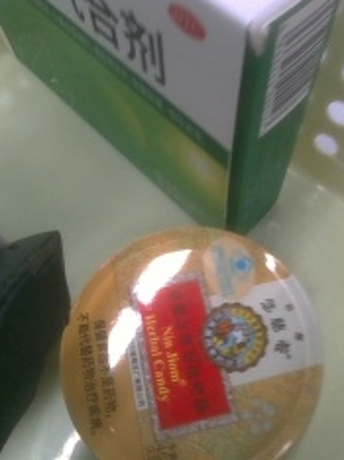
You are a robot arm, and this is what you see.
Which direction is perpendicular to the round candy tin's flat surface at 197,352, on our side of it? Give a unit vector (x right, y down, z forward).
x=-0.05, y=-0.40, z=-0.91

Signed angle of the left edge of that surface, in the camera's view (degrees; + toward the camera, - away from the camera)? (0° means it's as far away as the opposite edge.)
0

